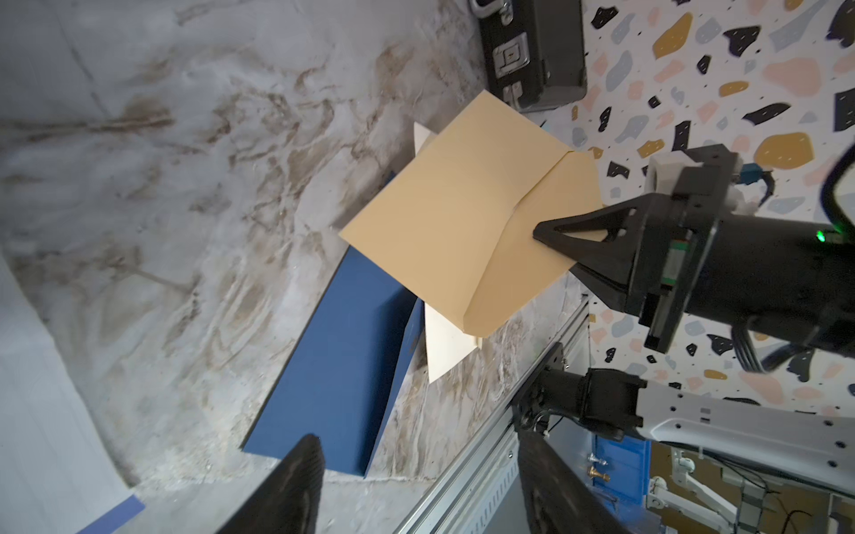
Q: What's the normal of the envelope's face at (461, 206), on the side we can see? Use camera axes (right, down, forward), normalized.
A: x=0.21, y=-0.33, z=-0.92
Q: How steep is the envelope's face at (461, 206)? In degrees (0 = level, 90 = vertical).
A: 40 degrees
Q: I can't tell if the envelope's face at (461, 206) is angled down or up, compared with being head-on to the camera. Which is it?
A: up
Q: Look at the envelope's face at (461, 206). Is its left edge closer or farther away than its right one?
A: closer
